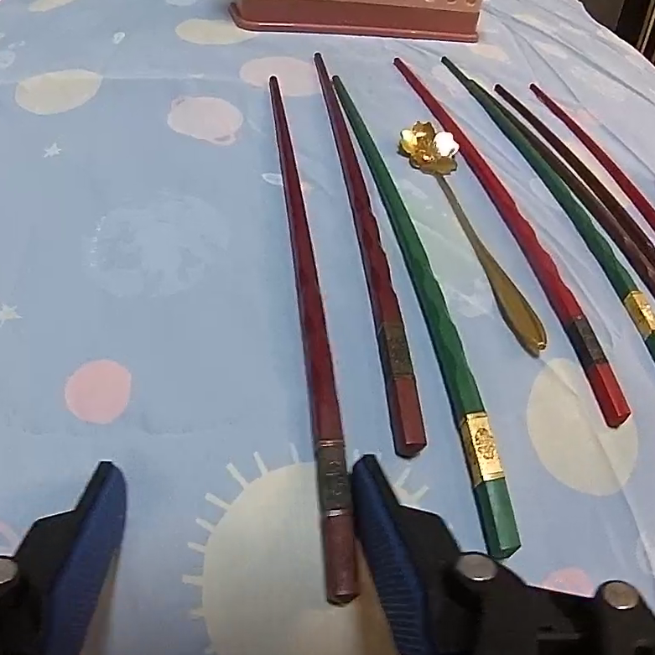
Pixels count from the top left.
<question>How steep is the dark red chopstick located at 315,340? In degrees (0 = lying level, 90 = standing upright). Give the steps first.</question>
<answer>Ends: upper 271,77; lower 344,603
Axis, lower to upper (right, down, forward): (-0.13, -0.81, 0.58)
Up: (0.14, -0.60, -0.79)
Result: 0 degrees</answer>
